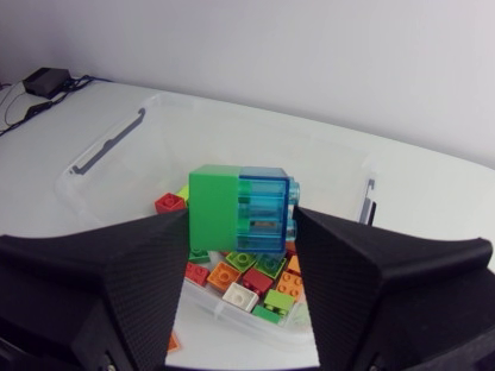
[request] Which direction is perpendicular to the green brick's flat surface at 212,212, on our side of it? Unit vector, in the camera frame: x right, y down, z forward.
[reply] [-0.05, 0.14, -0.99]
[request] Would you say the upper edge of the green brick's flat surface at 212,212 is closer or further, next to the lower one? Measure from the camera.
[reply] closer
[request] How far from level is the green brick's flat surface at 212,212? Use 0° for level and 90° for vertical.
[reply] 48 degrees
